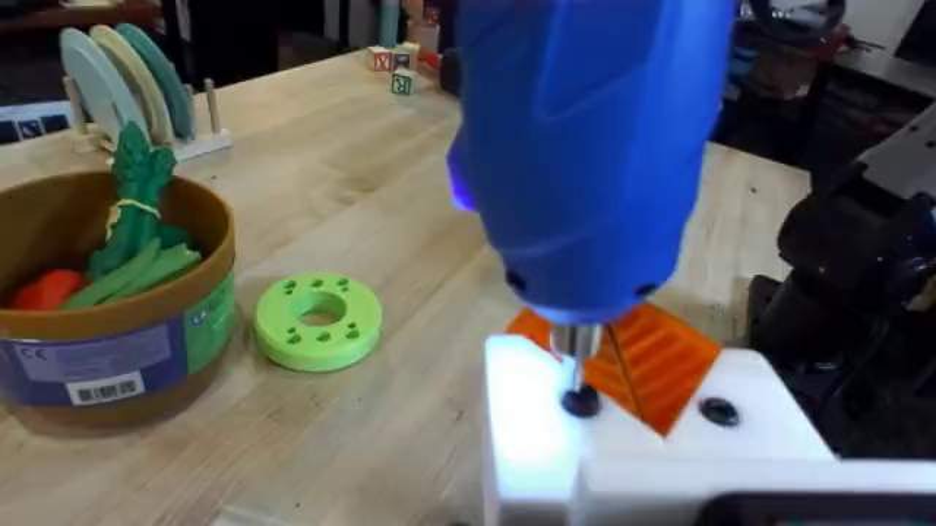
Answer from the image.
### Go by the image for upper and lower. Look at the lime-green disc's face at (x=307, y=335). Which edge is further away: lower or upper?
The upper edge.

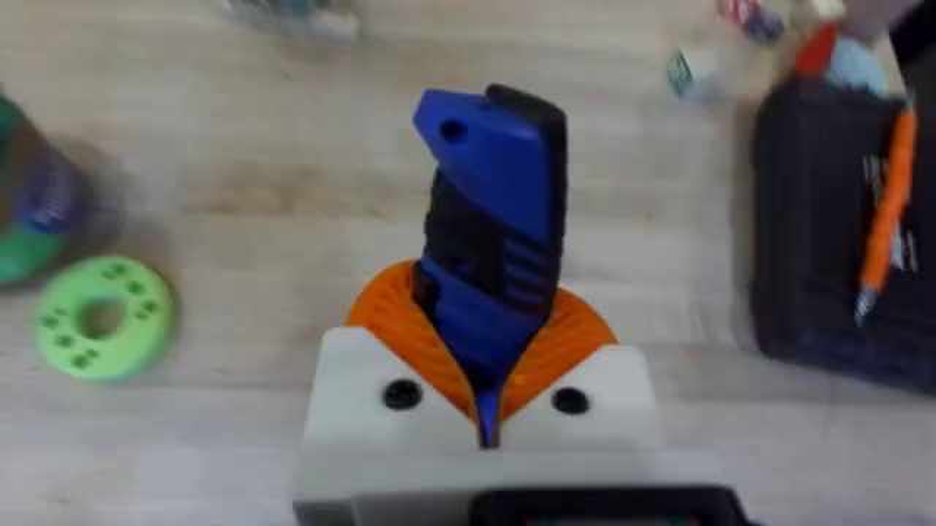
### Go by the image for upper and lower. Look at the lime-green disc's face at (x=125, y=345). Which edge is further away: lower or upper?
The upper edge.

